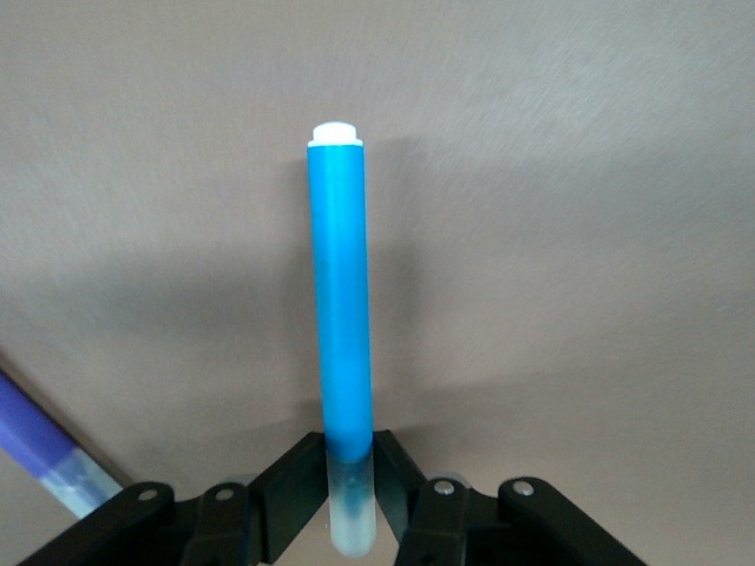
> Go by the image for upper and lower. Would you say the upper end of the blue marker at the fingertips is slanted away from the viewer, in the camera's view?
no
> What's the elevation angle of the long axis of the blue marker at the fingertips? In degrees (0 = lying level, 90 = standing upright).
0 deg
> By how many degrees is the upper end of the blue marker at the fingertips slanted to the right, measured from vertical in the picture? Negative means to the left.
-3
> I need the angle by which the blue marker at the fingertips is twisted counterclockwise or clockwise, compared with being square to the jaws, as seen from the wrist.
counterclockwise by 1 deg
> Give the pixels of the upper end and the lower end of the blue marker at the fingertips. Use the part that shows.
[333, 123] and [356, 556]
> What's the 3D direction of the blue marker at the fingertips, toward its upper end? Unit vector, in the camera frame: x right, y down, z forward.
x=-0.04, y=-0.98, z=-0.18
